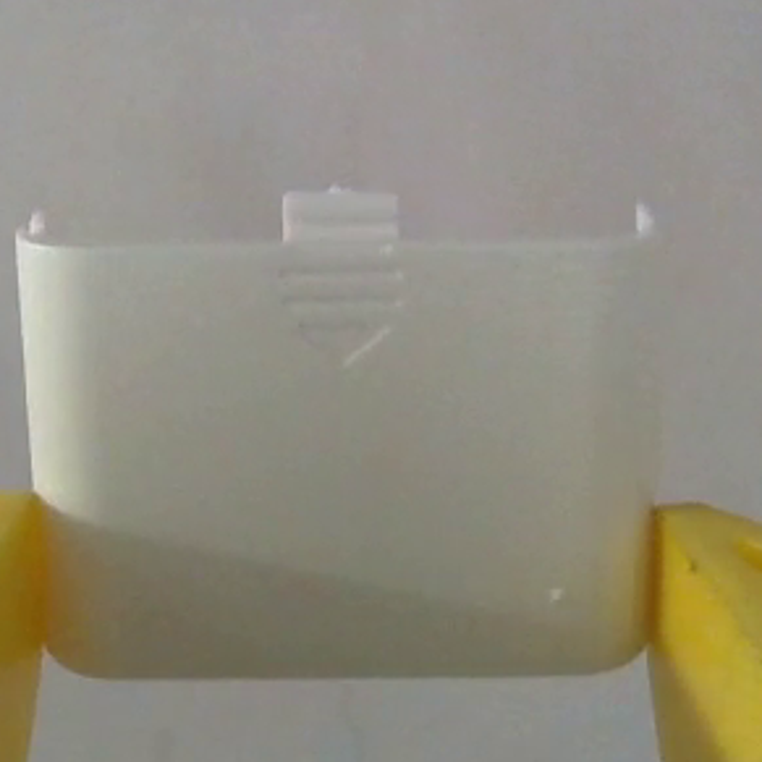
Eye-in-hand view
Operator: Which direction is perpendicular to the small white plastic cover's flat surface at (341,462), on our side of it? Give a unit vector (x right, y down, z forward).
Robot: [0.03, 0.30, -0.95]
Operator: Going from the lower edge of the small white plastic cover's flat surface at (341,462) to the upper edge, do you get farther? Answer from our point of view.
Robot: No
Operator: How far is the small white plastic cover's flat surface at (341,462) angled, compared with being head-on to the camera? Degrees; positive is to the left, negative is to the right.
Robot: 0
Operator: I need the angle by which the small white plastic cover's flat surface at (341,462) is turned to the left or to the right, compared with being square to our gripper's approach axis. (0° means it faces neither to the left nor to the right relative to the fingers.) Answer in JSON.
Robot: {"direction": "none", "degrees": 0}
